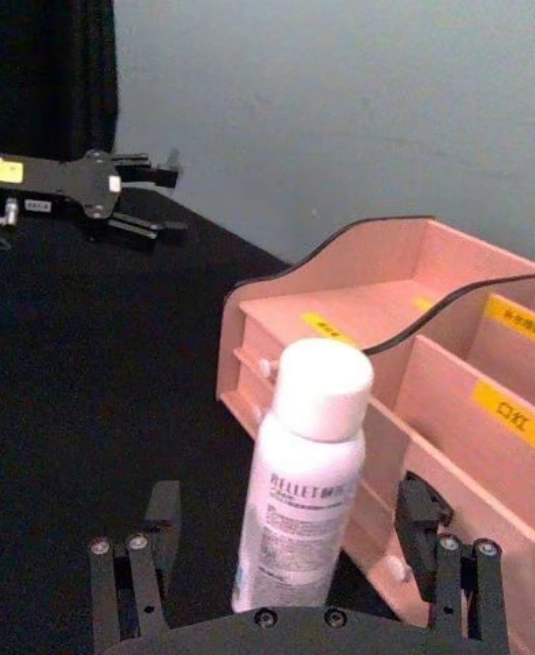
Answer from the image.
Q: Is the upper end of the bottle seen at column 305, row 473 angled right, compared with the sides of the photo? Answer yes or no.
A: yes
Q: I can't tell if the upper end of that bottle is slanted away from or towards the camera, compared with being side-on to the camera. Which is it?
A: towards
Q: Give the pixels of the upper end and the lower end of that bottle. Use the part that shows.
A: column 334, row 340 and column 272, row 623
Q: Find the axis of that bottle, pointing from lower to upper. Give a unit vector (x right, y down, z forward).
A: [0.14, -0.91, -0.40]
